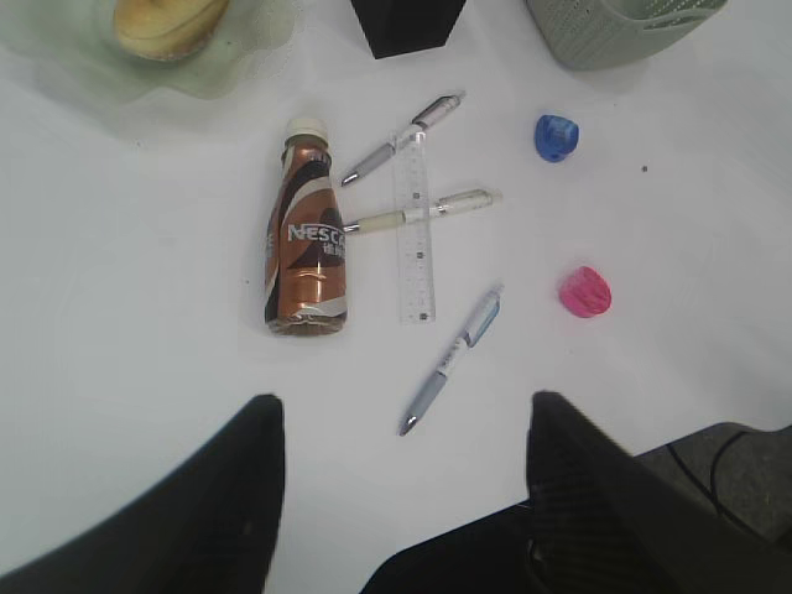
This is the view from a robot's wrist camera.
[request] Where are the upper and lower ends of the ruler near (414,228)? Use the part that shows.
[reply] (412,131) and (417,323)
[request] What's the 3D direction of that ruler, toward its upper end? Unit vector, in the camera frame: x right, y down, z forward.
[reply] (-0.02, -0.98, 0.19)
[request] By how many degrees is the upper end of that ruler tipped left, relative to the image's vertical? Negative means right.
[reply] 1
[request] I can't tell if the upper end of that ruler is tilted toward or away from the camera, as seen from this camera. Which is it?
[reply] away
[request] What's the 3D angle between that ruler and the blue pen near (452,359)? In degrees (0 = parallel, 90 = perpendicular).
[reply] 39 degrees
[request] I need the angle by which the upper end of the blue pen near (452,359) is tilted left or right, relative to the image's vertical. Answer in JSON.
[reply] {"direction": "right", "degrees": 35}
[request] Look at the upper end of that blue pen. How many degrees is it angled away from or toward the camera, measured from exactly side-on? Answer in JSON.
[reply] {"direction": "away", "degrees": 20}
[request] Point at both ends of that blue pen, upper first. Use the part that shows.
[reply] (503,286) and (400,433)
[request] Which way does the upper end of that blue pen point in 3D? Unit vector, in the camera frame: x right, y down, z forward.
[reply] (0.58, -0.73, 0.36)
